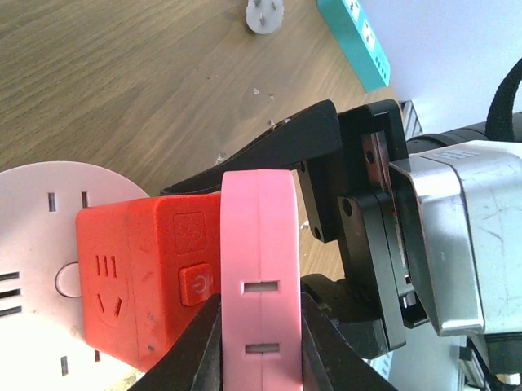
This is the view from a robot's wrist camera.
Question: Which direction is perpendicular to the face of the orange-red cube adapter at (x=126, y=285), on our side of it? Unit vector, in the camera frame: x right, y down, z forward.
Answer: x=-0.64, y=0.03, z=-0.77

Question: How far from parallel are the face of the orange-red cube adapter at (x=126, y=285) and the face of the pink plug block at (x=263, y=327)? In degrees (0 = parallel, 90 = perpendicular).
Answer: 43 degrees.

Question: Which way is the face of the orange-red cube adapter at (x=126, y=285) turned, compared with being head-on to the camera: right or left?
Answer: Left.

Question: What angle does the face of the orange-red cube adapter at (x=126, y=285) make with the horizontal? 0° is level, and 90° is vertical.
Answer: 88 degrees.

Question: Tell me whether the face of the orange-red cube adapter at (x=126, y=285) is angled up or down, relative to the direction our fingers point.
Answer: Up.

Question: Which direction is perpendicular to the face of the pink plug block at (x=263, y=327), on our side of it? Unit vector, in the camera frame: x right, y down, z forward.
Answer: x=0.05, y=-0.10, z=-0.99

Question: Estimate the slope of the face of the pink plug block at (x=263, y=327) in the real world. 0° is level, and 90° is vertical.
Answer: 45 degrees.

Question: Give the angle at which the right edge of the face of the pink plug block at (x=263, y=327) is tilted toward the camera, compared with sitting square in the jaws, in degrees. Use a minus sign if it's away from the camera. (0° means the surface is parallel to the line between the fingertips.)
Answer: -3

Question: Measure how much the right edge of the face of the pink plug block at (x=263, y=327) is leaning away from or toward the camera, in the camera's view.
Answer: Away by 3 degrees.

